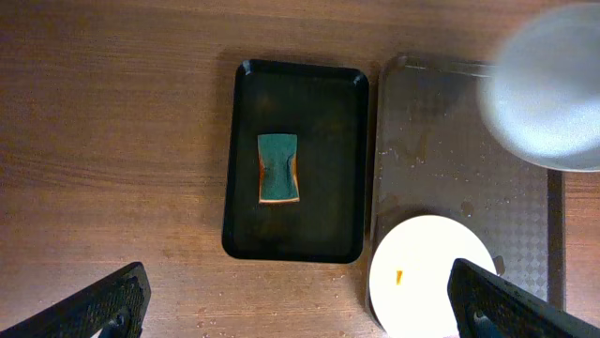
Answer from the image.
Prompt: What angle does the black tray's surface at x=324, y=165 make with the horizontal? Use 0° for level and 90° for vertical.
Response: 1°

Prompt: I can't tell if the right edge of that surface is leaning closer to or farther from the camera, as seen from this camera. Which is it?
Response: farther

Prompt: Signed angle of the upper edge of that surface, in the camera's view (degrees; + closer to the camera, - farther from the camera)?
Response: -7

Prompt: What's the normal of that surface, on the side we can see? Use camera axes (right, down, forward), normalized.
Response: (0.09, -0.11, -0.99)

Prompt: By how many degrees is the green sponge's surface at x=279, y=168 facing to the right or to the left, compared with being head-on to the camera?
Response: right by 1°

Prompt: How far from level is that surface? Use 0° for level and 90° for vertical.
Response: 0°

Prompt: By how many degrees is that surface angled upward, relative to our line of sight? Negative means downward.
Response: 7

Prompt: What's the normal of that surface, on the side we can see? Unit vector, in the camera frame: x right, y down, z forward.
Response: (0.09, -0.11, -0.99)

